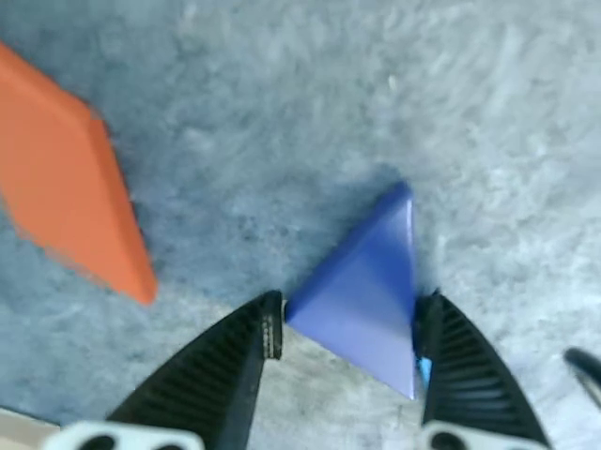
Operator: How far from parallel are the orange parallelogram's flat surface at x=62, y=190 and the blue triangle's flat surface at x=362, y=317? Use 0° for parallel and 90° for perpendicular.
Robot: 3°
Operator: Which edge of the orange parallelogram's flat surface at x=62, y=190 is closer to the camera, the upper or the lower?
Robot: the upper edge
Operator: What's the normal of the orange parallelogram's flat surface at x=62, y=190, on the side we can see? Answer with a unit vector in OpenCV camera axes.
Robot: [-0.04, 0.45, -0.89]
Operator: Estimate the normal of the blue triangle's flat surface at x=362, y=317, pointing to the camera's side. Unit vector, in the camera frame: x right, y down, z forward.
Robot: [-0.09, 0.43, -0.90]
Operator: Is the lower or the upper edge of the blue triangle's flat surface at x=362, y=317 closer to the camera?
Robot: the upper edge
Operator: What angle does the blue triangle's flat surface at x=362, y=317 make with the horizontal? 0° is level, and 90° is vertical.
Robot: 3°
